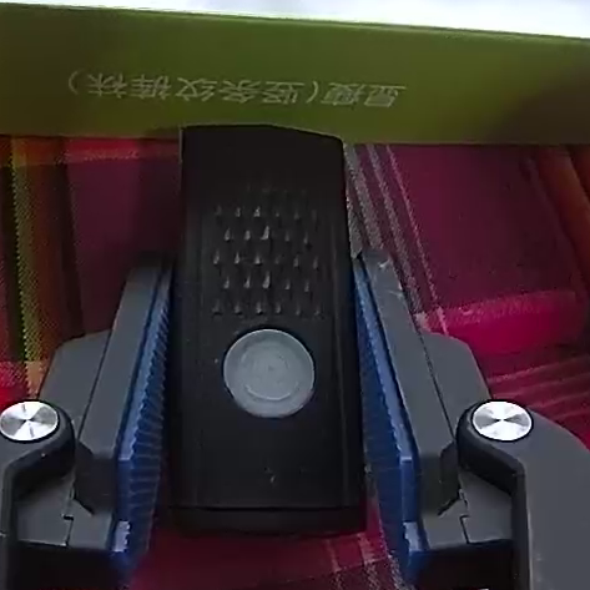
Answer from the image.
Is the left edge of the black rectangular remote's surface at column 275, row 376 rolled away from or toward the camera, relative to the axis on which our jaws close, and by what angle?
6° toward the camera
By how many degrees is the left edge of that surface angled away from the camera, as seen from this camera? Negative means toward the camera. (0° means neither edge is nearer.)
-8
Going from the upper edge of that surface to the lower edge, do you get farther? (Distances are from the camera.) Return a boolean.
false
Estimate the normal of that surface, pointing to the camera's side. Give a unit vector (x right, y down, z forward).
(0.16, -0.27, -0.95)
